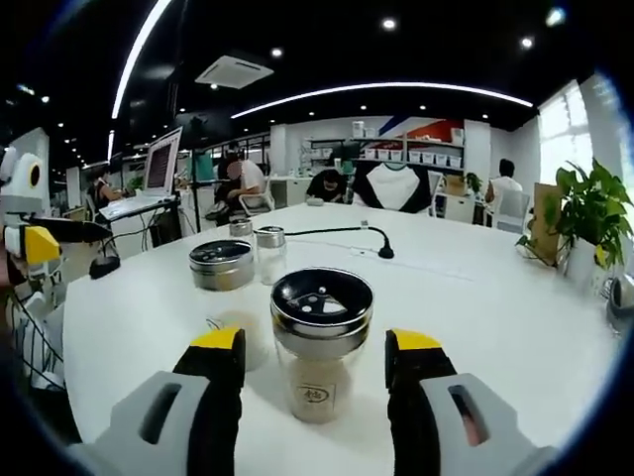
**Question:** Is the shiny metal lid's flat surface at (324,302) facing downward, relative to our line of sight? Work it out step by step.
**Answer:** Normal (right, down, forward): x=0.00, y=-0.93, z=-0.38
Result: no

